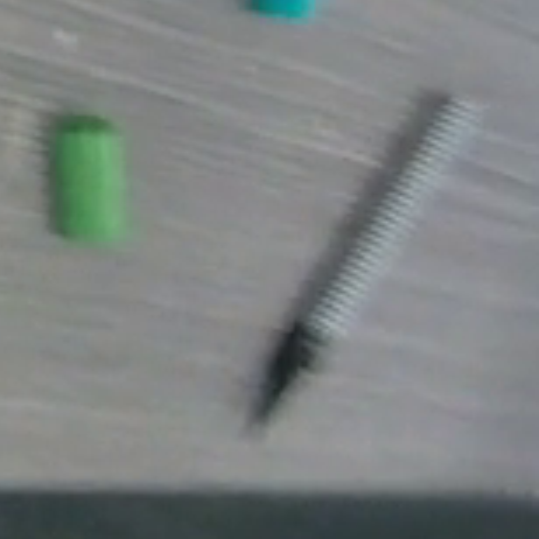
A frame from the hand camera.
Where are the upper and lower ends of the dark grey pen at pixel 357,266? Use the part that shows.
467,99 and 254,424
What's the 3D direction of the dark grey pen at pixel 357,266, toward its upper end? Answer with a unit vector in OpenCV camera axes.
(0.43, -0.81, 0.39)
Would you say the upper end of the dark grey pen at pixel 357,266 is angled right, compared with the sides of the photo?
yes
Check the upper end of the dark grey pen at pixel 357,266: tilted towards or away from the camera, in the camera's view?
away from the camera
